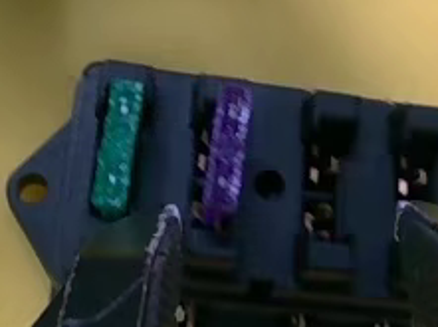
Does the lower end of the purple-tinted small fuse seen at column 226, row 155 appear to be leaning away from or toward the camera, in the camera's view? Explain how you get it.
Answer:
Ends: lower column 217, row 226; upper column 236, row 83
Axis, upper to lower (right, down, forward): (-0.13, 0.96, -0.25)
Result: Toward.
